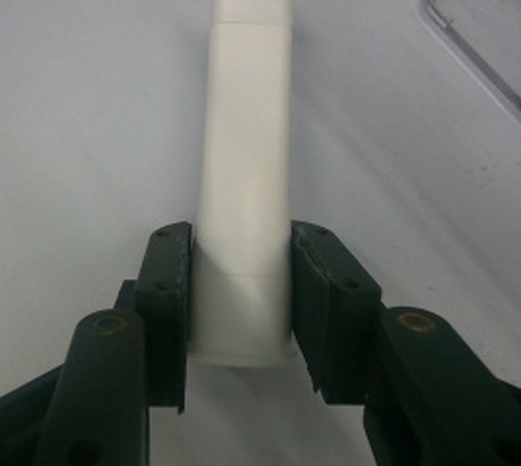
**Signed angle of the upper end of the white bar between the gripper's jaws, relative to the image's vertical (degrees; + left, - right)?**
-1

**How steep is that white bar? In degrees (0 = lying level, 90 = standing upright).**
2°.

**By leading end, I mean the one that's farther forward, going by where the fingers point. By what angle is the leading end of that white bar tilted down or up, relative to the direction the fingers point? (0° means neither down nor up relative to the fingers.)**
70° up.

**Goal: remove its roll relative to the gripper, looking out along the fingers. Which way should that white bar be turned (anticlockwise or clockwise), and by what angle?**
Turn it 1° anticlockwise.

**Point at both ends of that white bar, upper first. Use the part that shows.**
x=245, y=0 and x=239, y=365

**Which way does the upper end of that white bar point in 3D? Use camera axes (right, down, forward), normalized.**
x=0.02, y=-1.00, z=0.04

